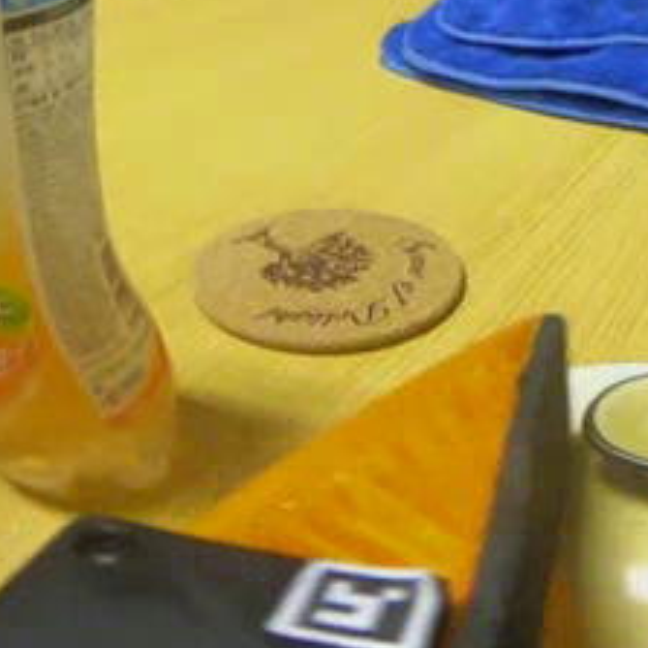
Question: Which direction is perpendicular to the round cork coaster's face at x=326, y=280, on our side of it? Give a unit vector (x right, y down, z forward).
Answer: (-0.10, -0.79, -0.60)

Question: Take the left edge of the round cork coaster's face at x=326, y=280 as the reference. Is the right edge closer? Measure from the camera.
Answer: Yes

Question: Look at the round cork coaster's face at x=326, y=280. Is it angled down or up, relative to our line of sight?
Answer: Up

